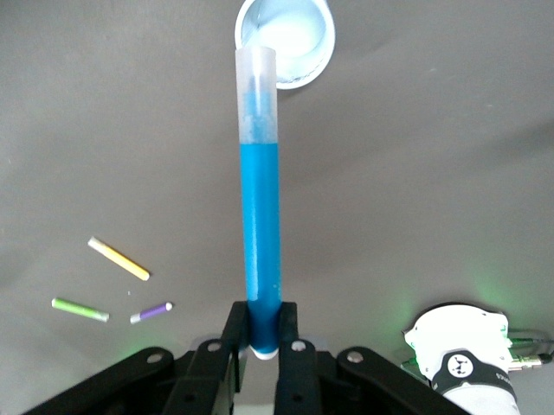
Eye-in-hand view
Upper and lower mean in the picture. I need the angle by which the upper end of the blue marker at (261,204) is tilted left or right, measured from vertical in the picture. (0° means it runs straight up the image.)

left by 2 deg

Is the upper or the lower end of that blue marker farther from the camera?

the lower end

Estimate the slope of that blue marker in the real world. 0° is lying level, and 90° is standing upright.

26 deg

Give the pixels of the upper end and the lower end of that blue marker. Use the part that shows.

(256,47) and (267,359)

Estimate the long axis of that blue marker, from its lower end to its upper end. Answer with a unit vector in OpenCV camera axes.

(-0.03, -0.98, -0.18)

